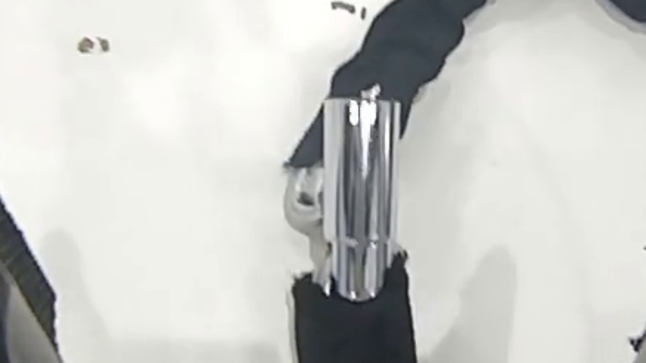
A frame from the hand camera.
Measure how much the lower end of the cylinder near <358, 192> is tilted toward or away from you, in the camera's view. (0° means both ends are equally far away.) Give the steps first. Ends: lower <356, 300>; upper <360, 88>
Axis, upper to lower (right, down, forward): [-0.02, 1.00, 0.08]
Result: Away by 6°.
